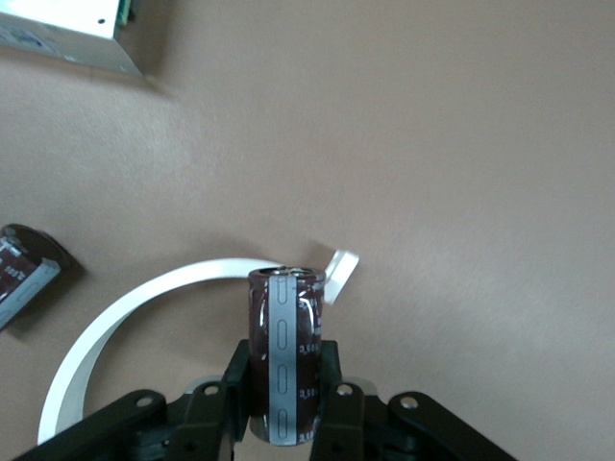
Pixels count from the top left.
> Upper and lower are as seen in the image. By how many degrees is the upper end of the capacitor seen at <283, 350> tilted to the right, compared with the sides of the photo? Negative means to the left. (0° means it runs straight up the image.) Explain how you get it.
Ends: upper <284, 267>; lower <283, 445>
Result: 0
